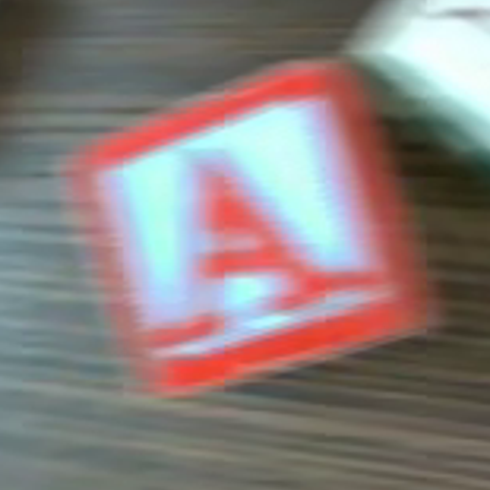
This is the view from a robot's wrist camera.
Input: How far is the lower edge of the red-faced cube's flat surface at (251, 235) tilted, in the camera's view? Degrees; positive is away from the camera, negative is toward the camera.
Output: -3
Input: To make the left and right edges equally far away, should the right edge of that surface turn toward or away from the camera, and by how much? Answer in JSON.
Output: {"turn": "away", "degrees": 10}
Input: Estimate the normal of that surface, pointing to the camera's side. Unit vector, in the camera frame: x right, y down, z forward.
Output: x=-0.18, y=-0.04, z=-0.98
